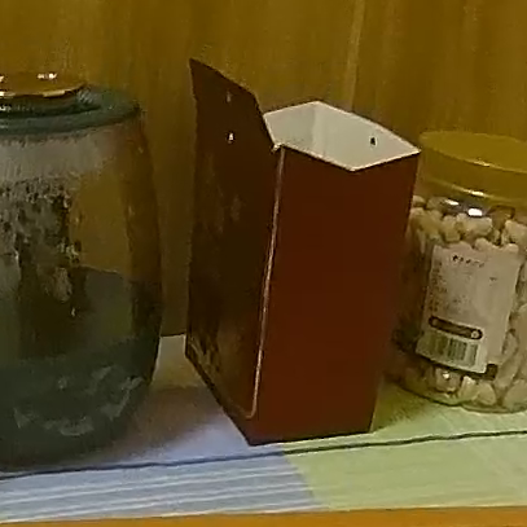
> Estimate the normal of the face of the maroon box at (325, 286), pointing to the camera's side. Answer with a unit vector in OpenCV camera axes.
(0.32, 0.34, -0.88)
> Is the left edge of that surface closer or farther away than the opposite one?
closer
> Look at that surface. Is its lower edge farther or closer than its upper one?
farther
